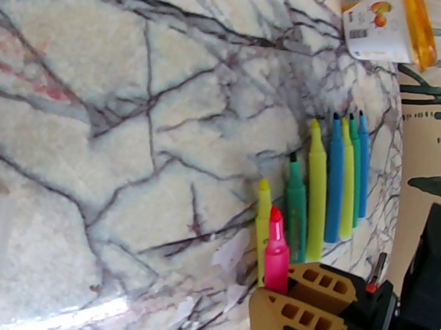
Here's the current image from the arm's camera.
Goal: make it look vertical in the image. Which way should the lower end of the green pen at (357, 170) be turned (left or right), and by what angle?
Turn it left by 1°.
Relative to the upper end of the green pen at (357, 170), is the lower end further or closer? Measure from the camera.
Further.
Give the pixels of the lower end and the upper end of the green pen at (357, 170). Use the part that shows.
(355, 228) and (353, 113)
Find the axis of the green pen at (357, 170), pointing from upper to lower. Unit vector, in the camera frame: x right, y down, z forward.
[0.11, 0.98, 0.15]
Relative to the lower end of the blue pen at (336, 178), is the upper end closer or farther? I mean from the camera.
Closer.
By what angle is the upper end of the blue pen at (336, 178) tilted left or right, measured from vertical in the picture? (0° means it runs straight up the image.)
Right by 2°.
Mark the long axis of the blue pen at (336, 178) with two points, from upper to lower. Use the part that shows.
(335, 113) and (330, 242)
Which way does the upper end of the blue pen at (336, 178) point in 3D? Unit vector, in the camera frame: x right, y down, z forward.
[-0.01, -0.99, -0.11]
